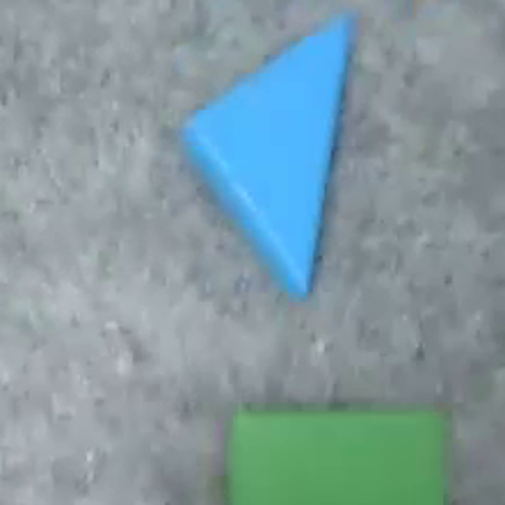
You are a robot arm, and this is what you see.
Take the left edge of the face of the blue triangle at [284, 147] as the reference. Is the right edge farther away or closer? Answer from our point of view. Farther away.
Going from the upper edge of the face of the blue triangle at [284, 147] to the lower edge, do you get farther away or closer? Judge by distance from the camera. Closer.
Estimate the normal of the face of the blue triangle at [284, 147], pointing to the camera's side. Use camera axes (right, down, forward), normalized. [0.22, -0.24, -0.95]
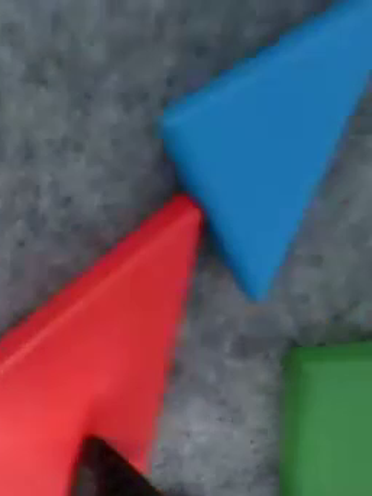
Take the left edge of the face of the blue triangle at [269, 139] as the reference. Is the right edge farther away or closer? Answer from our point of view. Farther away.
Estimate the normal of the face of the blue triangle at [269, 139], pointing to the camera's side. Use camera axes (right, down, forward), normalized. [0.31, 0.33, -0.89]
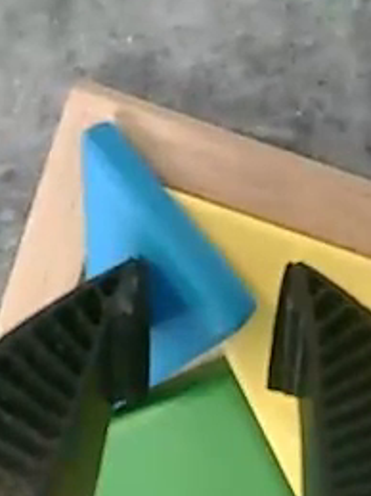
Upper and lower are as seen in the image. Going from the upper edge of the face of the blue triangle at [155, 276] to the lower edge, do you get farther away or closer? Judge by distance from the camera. Farther away.
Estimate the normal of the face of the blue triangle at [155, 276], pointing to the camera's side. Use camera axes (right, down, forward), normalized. [-0.51, 0.44, -0.74]
